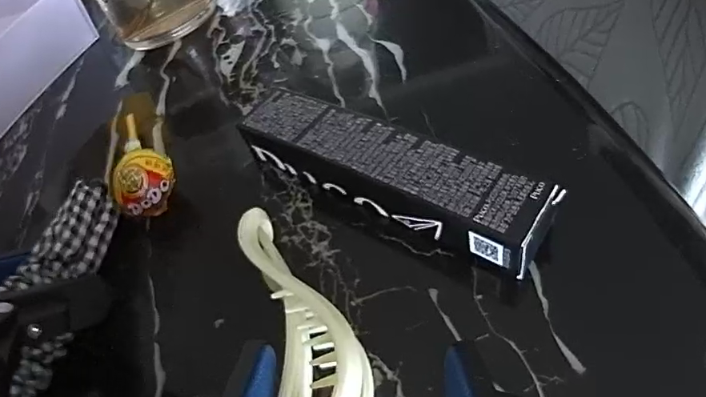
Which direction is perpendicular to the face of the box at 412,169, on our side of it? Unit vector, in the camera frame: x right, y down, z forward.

(-0.22, -0.63, -0.75)

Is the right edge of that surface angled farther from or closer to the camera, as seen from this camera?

Closer.

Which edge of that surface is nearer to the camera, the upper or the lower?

Lower.

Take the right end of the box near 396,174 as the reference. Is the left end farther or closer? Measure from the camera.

Farther.

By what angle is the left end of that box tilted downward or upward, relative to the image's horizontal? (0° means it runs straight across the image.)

23° up.

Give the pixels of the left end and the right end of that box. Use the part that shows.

244,112 and 546,241

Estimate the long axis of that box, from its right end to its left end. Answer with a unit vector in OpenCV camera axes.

(-0.76, -0.37, 0.54)

